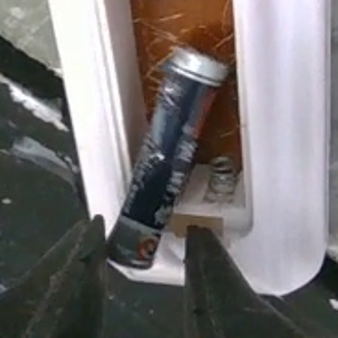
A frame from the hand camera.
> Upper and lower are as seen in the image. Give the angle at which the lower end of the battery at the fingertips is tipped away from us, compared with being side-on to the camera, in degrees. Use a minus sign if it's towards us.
21
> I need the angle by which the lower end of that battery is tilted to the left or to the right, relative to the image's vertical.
19° left
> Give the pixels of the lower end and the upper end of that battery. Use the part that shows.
<126, 265> and <201, 52>
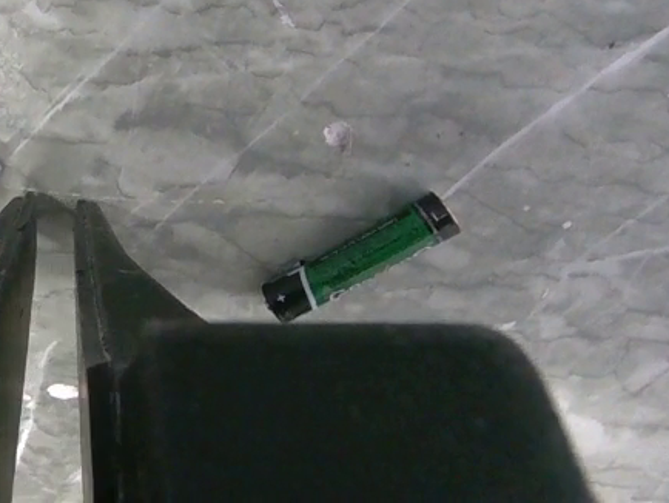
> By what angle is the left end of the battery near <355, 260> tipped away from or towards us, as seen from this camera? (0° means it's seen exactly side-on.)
4° away
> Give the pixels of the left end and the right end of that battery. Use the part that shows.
<267, 307> and <449, 210>
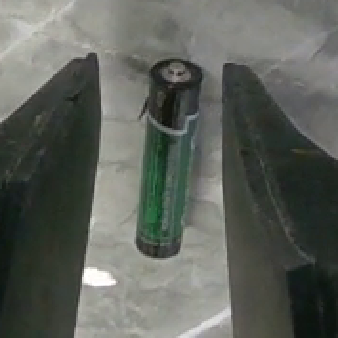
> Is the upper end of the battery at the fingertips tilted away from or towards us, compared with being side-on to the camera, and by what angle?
31° towards
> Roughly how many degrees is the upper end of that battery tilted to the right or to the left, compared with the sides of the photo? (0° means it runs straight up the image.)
6° right
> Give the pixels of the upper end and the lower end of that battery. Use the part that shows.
<177, 59> and <157, 257>
